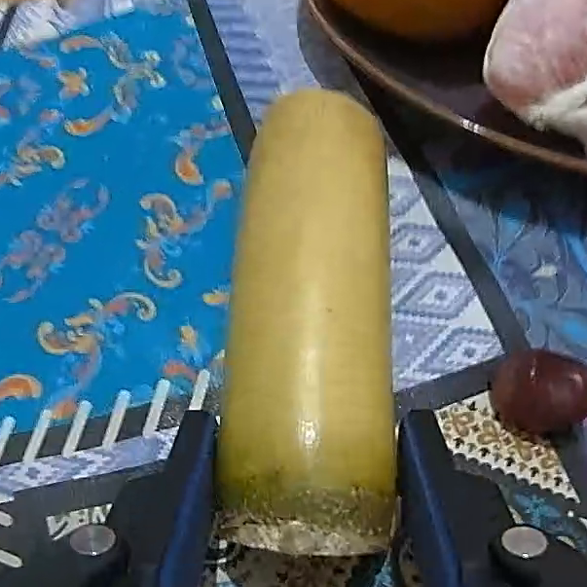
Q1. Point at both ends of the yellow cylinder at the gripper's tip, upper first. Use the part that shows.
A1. (323, 89) and (295, 556)

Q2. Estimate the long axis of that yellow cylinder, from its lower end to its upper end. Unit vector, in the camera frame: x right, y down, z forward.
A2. [0.07, -0.86, 0.51]

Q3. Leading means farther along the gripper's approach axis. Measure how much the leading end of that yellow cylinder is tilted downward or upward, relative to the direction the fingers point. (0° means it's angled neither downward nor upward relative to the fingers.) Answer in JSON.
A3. {"direction": "up", "degrees": 42}

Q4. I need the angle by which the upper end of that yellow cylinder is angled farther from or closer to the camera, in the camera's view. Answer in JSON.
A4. {"direction": "farther", "degrees": 33}

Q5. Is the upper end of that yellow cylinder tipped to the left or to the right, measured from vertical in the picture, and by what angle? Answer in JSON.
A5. {"direction": "right", "degrees": 3}

